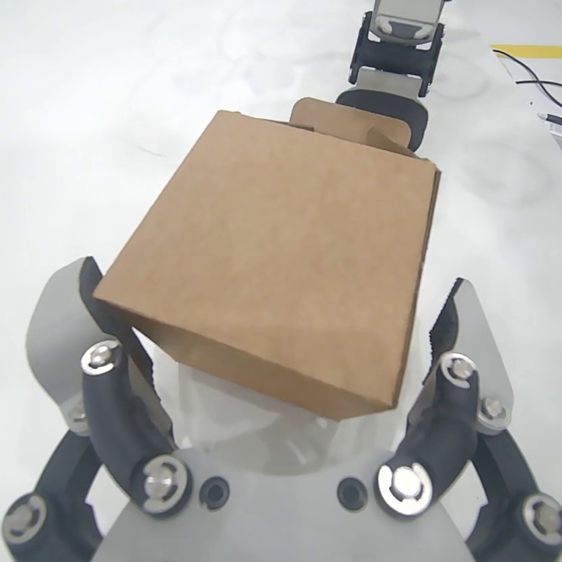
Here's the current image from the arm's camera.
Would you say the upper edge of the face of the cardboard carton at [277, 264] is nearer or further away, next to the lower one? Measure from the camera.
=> Further away.
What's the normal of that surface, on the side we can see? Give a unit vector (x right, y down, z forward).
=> (-0.01, -0.45, -0.89)
